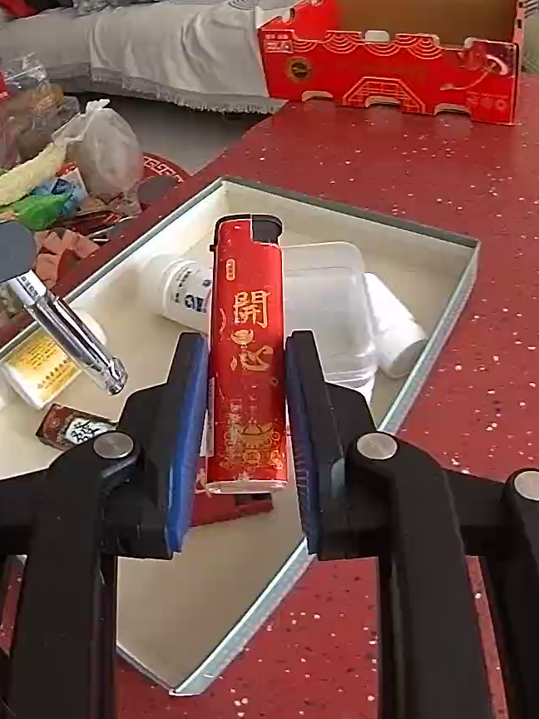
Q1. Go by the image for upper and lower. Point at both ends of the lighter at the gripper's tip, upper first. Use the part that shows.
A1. (x=246, y=214) and (x=250, y=494)

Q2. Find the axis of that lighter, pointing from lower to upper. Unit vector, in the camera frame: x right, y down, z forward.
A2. (-0.03, -0.91, 0.40)

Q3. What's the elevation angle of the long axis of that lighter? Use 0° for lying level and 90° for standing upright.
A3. 15 degrees

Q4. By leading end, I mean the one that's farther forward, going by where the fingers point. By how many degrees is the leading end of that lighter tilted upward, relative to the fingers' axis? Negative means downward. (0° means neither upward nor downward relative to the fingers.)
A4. 35

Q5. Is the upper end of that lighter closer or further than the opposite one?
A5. further

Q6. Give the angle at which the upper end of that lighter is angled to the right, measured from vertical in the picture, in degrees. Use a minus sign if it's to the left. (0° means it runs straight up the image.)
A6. -1

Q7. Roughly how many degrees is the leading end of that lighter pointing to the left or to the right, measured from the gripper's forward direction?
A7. left by 1 degree

